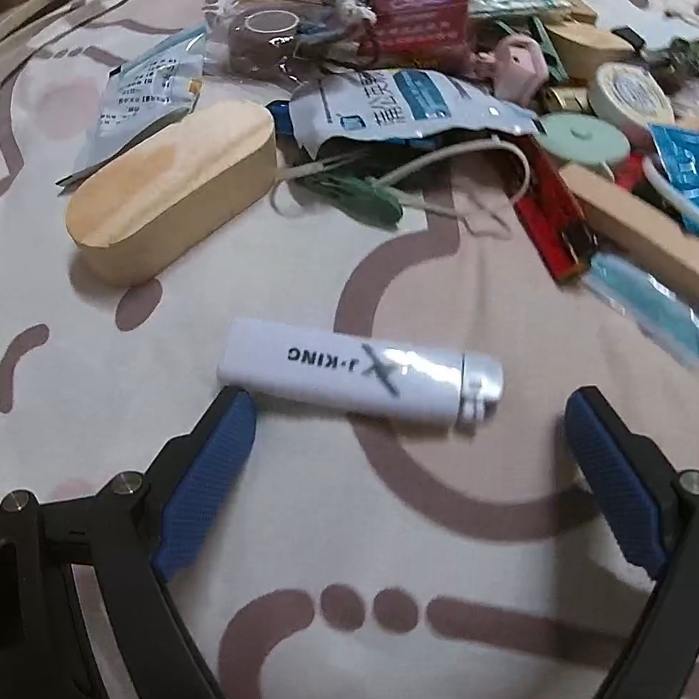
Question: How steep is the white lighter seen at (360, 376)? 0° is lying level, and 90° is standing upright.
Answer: 0°

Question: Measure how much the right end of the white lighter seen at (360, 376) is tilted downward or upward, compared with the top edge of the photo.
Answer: 9° down

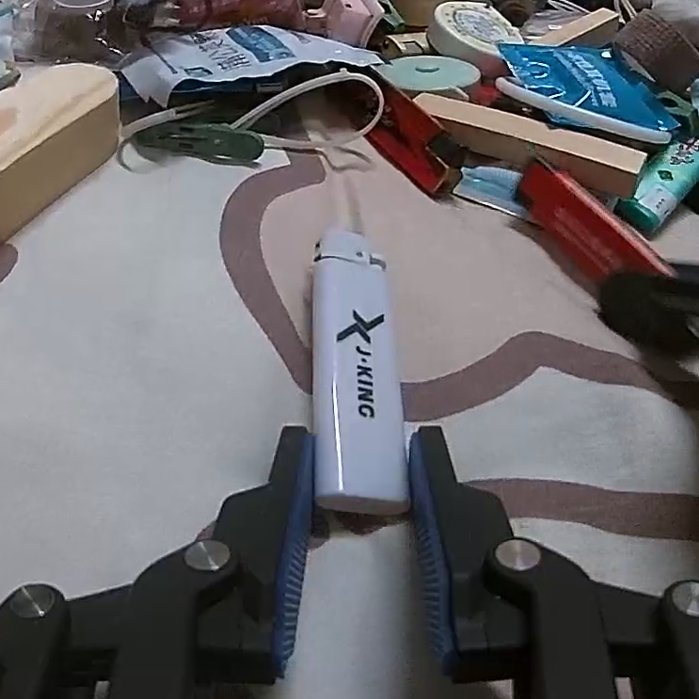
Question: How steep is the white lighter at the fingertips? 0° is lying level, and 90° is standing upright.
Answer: 1°

